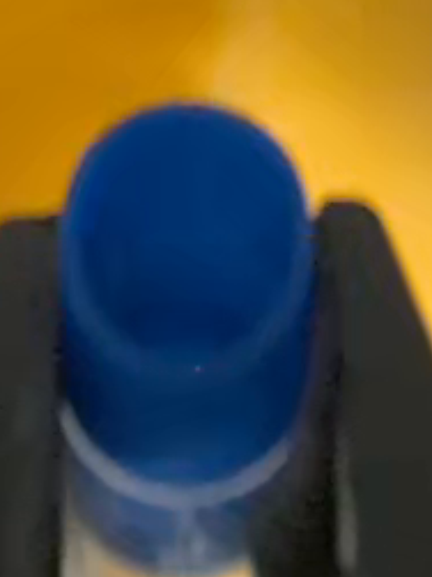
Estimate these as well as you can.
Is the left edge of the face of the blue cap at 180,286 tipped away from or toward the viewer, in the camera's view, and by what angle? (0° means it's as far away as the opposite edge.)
4° away from the viewer
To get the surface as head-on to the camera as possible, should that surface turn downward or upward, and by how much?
Turn it 17° downward
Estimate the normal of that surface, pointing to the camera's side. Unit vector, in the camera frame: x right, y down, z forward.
x=-0.05, y=-0.28, z=-0.96
